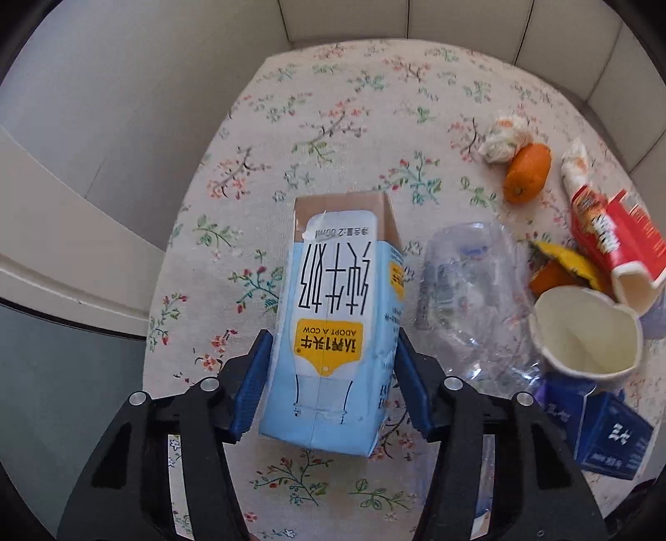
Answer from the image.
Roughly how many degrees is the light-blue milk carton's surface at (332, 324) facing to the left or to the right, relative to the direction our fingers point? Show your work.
Normal (right, down, forward): [-0.27, -0.33, -0.91]
Fingers: [-0.01, -0.26, 0.97]
Result: 20° left
